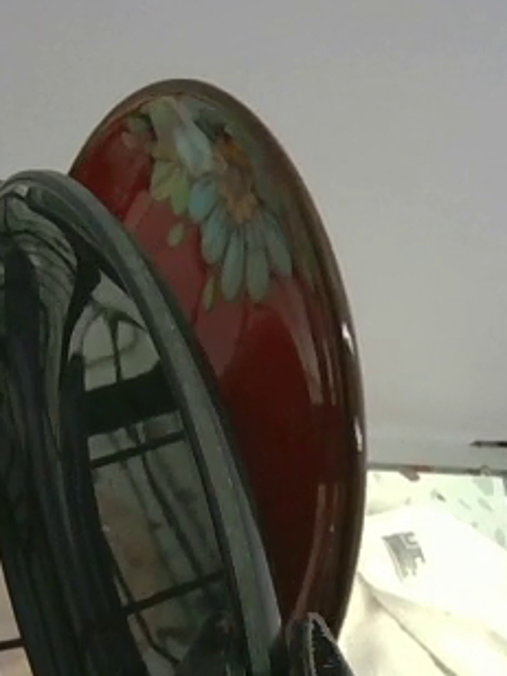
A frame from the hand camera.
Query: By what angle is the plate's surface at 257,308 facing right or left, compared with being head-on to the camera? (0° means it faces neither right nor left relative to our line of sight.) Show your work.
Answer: Normal (right, down, forward): x=-0.81, y=-0.07, z=-0.58
Result: Left by 54 deg
